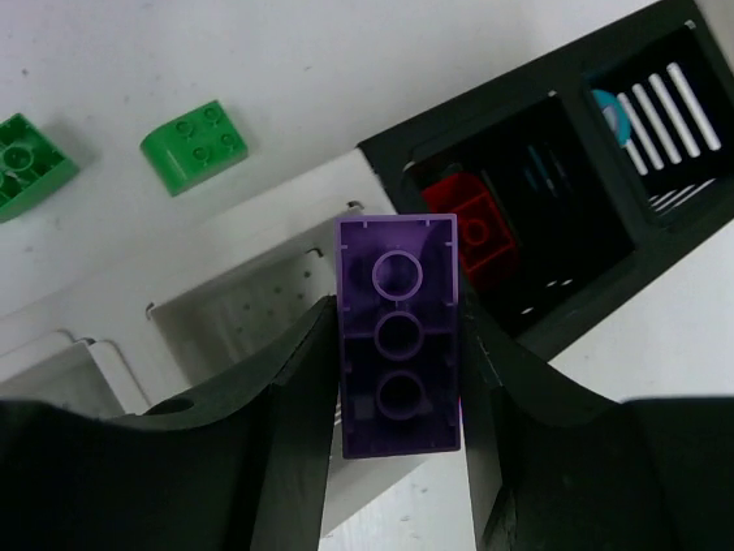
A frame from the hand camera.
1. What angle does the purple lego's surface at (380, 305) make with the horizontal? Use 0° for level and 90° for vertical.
13 degrees
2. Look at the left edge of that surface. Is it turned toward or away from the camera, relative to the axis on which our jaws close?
Toward
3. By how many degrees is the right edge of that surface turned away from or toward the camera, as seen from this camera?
4 degrees away
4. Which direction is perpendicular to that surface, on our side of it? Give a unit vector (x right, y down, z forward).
[0.04, 0.07, -1.00]
